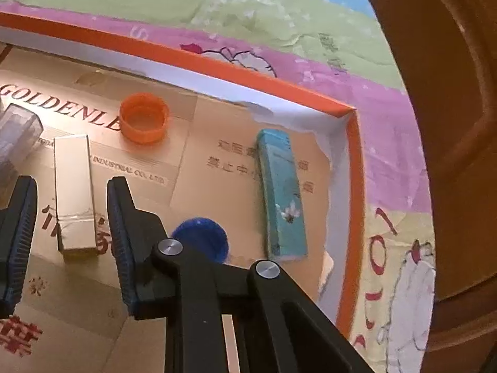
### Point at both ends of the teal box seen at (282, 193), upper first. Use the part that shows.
(270, 126) and (287, 261)

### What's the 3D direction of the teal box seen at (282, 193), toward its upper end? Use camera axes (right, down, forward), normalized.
x=-0.11, y=-0.90, z=0.43

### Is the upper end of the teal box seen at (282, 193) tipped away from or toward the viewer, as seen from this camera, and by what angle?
24 degrees away

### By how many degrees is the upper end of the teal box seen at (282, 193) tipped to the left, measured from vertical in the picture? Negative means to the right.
7

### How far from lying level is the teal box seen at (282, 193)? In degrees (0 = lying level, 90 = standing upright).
2 degrees

